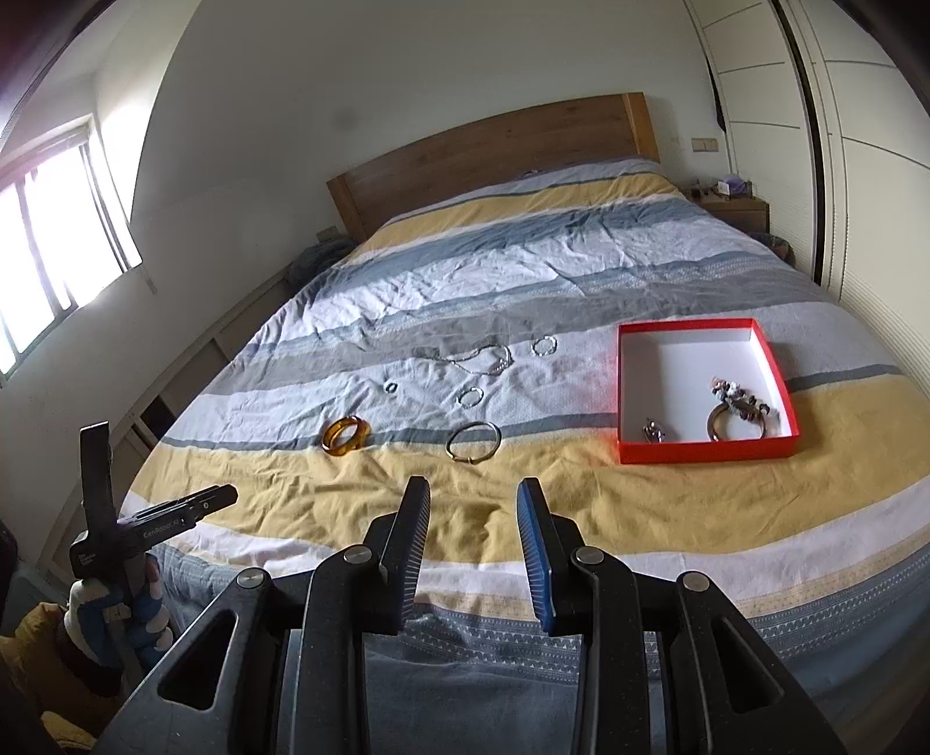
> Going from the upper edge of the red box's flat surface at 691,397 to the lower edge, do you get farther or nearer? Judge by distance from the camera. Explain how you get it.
Normal (right, down, forward): x=-0.35, y=-0.74, z=-0.58
Result: Nearer.
